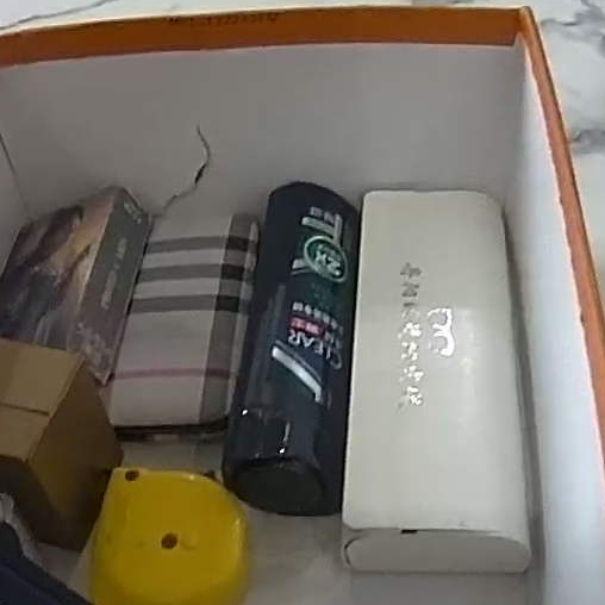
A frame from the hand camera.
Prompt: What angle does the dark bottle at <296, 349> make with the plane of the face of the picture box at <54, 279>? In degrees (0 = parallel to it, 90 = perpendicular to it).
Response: 1°.

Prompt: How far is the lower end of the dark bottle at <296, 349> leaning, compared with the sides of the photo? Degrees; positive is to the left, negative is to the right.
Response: 5

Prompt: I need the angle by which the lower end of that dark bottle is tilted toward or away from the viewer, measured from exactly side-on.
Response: 40° toward the viewer.

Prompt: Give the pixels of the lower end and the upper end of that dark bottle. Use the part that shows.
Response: <282, 516> and <312, 183>

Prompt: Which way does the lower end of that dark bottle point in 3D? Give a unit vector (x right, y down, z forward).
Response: x=-0.07, y=0.75, z=-0.66

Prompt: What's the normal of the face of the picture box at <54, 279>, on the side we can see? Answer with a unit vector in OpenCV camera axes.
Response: x=-0.44, y=-0.63, z=-0.64

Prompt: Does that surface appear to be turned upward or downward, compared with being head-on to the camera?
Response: Upward.

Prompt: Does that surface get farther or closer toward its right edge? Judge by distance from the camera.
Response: Closer.

